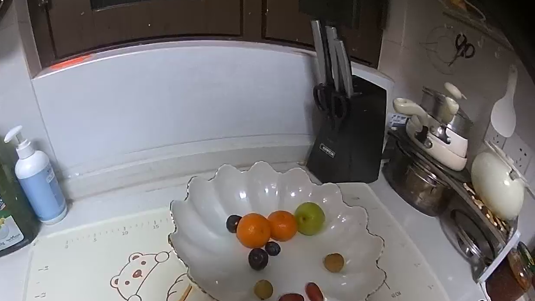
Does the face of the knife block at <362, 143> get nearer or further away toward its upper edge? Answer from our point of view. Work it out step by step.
Normal (right, down, forward): [0.47, 0.47, -0.75]
Result: Nearer
